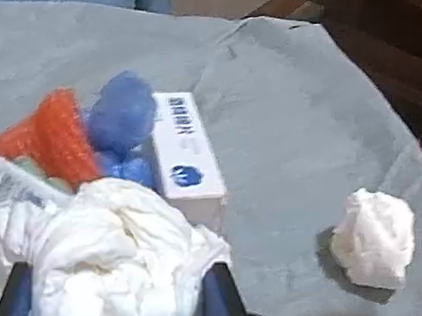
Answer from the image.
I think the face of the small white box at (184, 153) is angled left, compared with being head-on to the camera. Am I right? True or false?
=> false
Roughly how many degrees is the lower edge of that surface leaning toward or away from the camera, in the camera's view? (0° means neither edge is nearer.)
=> 54 degrees toward the camera
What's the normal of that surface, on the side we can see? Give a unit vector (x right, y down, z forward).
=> [0.14, -0.80, -0.58]
